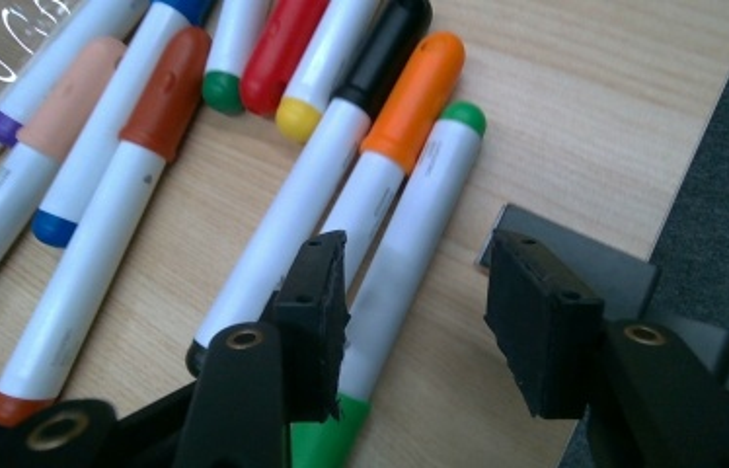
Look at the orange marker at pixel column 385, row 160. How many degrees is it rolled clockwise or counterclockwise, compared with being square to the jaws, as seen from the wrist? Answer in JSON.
{"direction": "clockwise", "degrees": 27}

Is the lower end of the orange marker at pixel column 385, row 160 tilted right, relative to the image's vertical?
Nope

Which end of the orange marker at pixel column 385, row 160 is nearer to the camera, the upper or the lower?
Lower

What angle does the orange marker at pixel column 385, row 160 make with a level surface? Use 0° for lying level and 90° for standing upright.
3°

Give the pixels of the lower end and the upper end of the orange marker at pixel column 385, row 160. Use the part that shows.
column 328, row 277 and column 447, row 32

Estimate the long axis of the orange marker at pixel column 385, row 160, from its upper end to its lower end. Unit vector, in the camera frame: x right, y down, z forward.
(-0.43, 0.90, -0.10)

